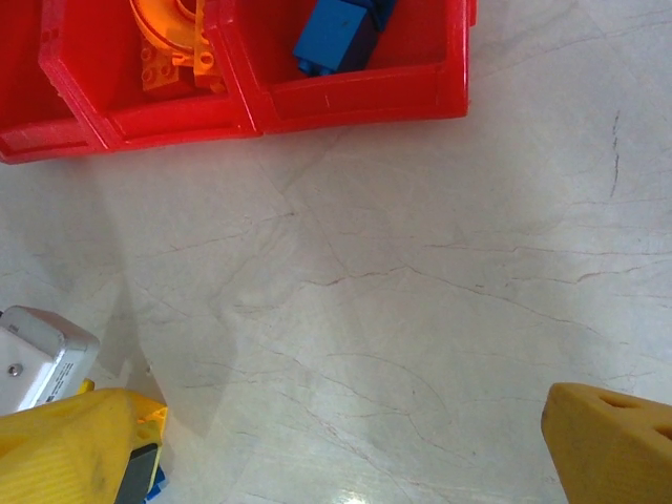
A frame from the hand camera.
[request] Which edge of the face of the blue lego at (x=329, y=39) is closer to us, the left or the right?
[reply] The right edge.
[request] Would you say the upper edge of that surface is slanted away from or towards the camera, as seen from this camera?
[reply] Away from the camera.
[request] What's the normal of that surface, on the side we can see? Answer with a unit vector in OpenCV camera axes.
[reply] (-0.29, -0.08, -0.95)
